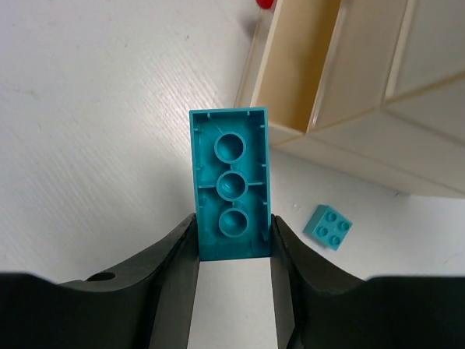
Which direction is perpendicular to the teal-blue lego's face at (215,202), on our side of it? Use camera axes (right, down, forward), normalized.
x=-0.02, y=0.04, z=-1.00
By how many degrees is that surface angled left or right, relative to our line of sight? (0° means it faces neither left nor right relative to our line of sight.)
5° left
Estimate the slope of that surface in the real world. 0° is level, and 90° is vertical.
13°
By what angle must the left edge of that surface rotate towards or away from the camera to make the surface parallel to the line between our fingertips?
Turn it 2° away from the camera
